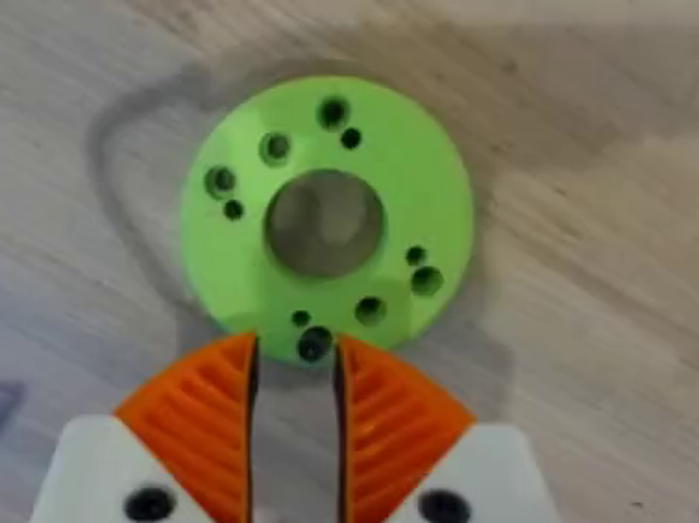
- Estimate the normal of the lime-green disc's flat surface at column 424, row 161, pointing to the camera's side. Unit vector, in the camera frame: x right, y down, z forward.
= x=0.06, y=0.21, z=-0.98
